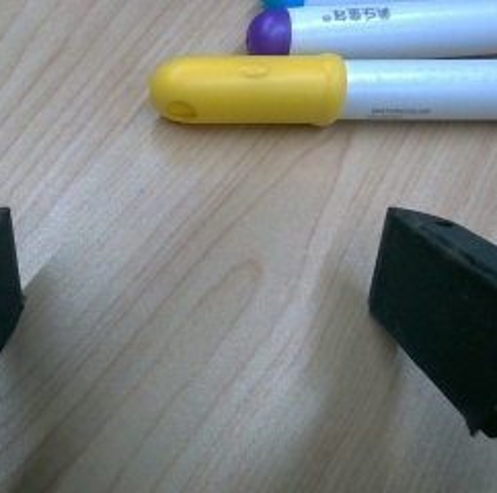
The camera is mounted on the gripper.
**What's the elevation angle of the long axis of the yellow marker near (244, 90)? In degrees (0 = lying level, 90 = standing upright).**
1 deg.

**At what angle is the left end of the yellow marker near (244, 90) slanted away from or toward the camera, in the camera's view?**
Toward by 10 deg.

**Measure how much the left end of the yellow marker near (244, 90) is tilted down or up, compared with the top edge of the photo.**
Down by 1 deg.

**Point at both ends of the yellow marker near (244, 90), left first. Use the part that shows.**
(150, 91) and (345, 89)

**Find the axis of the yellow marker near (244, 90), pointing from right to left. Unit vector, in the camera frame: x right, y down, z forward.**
[-0.98, 0.01, -0.18]

